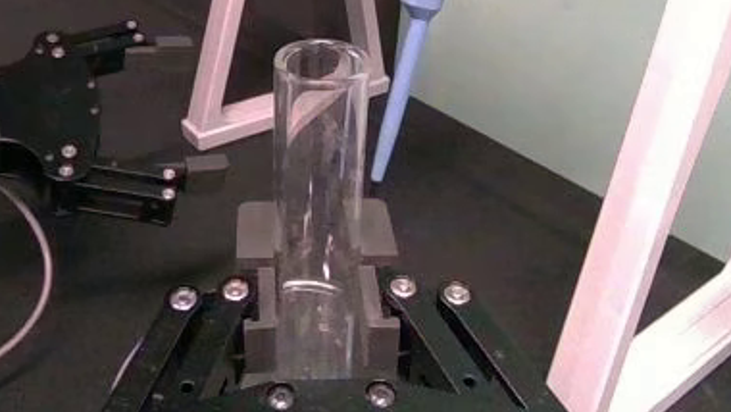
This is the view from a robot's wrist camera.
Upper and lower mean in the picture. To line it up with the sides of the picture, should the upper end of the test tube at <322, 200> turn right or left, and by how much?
turn it left by 1°

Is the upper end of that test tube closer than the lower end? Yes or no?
yes

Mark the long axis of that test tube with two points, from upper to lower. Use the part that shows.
<323, 39> and <320, 380>

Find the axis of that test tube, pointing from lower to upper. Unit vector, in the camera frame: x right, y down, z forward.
x=0.04, y=-0.84, z=-0.54

